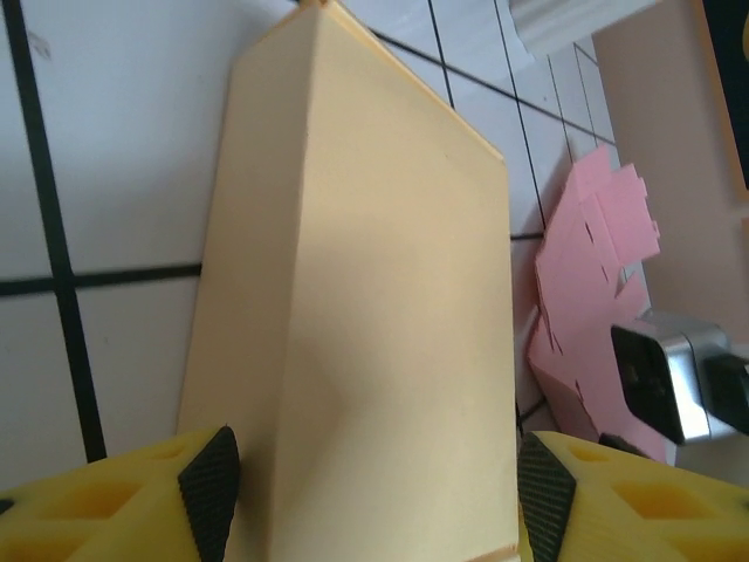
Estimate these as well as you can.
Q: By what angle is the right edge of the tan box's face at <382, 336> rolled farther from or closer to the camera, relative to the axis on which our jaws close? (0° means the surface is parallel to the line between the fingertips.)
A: 47 degrees farther
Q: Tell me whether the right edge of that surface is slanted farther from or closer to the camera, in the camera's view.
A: farther
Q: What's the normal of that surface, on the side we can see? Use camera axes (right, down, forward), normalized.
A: (0.73, -0.13, -0.67)
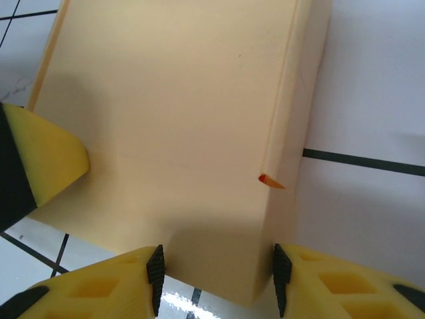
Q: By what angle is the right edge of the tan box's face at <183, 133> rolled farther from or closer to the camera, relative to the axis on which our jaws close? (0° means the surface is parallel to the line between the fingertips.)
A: 22 degrees closer
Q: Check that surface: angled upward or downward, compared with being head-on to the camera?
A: up
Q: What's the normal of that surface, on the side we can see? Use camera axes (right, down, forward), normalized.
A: (-0.40, -0.18, -0.90)
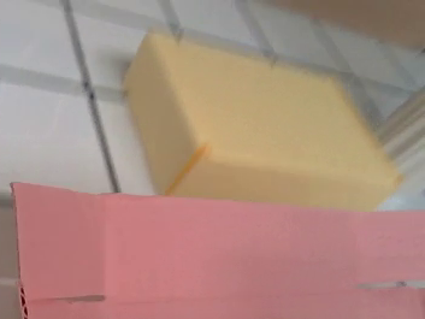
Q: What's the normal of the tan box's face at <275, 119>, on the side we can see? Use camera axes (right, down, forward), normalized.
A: (0.53, -0.67, -0.52)
